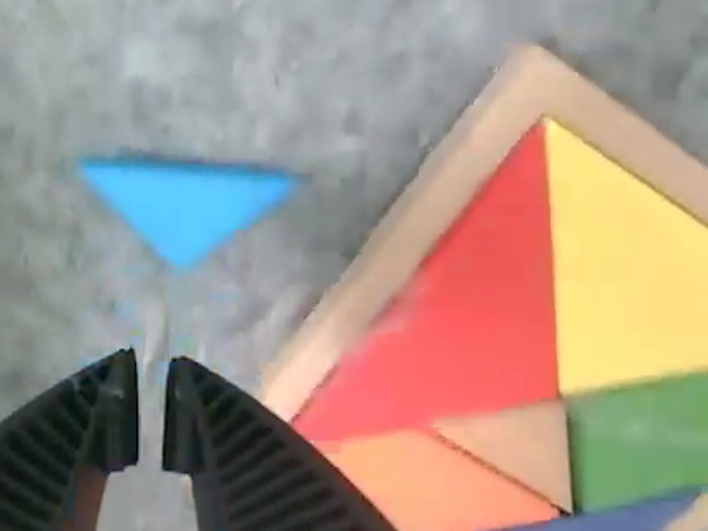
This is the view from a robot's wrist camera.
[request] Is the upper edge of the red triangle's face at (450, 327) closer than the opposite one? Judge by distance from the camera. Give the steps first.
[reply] Normal (right, down, forward): [0.17, 0.35, -0.92]
Result: yes
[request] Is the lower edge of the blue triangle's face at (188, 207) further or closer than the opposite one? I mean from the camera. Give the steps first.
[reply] Normal (right, down, forward): [0.18, 0.40, -0.90]
Result: further
